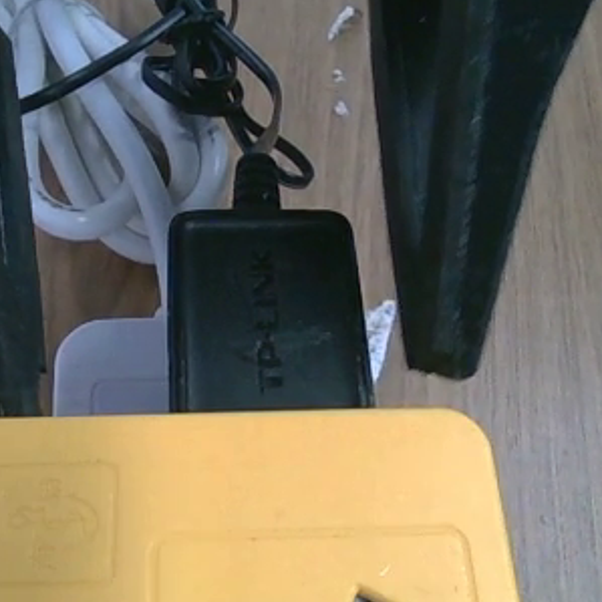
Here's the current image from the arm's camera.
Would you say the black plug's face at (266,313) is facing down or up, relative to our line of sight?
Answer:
Up
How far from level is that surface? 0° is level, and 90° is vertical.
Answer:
1 deg
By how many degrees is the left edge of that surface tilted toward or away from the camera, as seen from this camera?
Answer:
4 deg toward the camera
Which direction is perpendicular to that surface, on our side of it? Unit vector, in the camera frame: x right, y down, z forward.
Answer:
x=0.10, y=-0.54, z=-0.83
